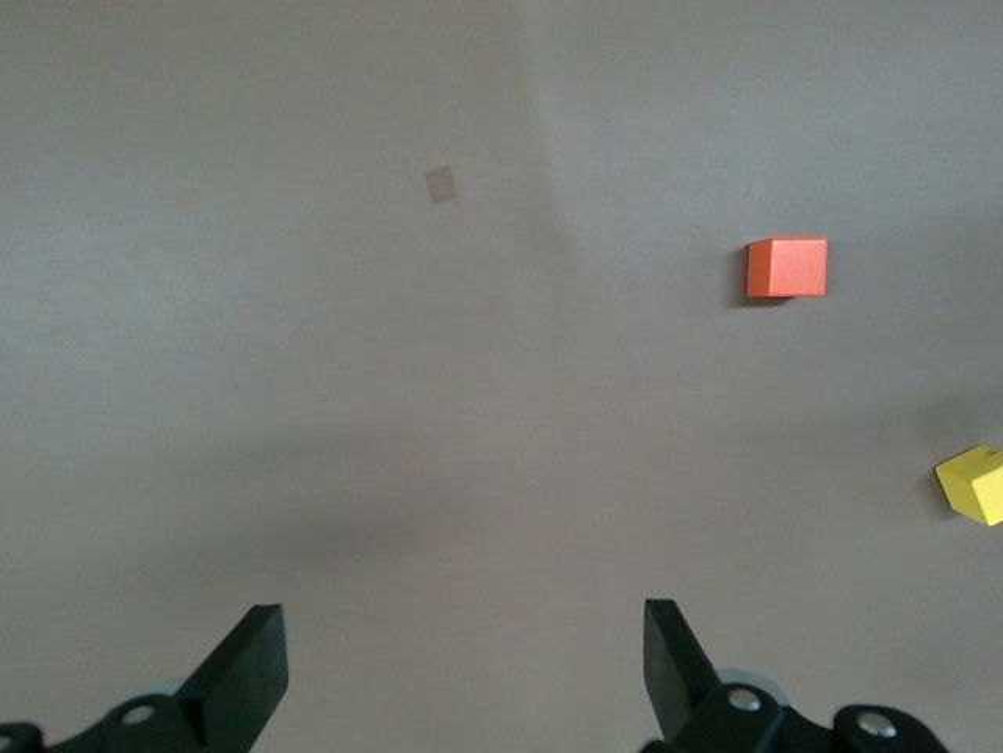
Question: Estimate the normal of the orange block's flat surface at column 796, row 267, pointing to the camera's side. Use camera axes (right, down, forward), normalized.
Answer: x=-0.01, y=0.11, z=-0.99

